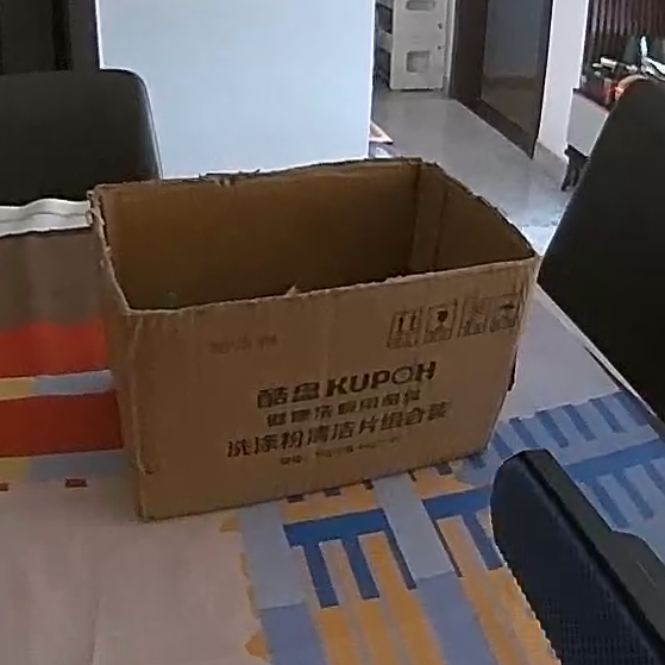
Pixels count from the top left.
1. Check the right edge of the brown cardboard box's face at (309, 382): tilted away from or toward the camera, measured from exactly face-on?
away
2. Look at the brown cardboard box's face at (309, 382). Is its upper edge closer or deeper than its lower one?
closer
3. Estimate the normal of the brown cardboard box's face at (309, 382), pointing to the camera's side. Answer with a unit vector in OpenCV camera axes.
[0.34, 0.58, -0.74]
